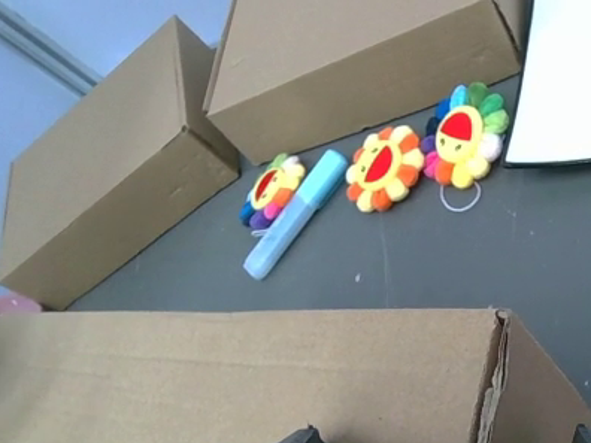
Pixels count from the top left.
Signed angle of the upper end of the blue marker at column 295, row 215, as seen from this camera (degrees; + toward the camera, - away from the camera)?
4
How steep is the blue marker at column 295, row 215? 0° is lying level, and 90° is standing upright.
2°
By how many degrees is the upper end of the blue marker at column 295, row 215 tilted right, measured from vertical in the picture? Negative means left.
38
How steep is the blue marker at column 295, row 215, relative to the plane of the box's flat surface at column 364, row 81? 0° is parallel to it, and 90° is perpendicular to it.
46°
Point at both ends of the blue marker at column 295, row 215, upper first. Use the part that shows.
column 341, row 155 and column 249, row 274
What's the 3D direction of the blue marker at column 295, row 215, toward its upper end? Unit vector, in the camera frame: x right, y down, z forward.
x=0.61, y=-0.79, z=-0.08
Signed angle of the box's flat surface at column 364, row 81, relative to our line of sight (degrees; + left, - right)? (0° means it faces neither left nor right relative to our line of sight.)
15
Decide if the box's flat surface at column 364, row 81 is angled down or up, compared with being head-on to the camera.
down
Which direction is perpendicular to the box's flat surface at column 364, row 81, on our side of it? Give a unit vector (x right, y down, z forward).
x=-0.25, y=0.77, z=-0.58
